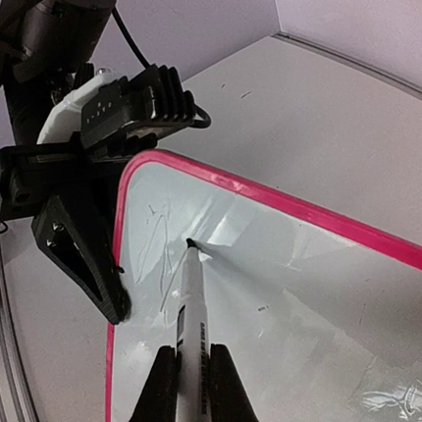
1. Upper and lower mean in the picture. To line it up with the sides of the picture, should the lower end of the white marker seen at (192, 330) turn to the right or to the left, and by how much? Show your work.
Ends: lower (192, 421); upper (192, 238)
Result: 0°
